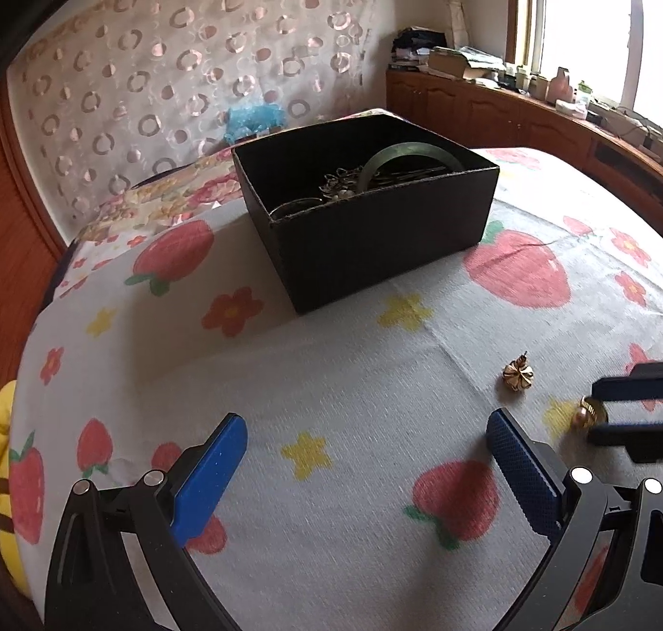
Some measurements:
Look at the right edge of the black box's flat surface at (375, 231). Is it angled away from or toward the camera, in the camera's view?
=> Away.
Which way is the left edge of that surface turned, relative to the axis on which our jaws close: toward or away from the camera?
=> Toward.
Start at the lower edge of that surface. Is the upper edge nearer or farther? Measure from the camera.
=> Nearer.
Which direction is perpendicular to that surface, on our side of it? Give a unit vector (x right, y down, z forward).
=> (0.42, 0.68, -0.60)
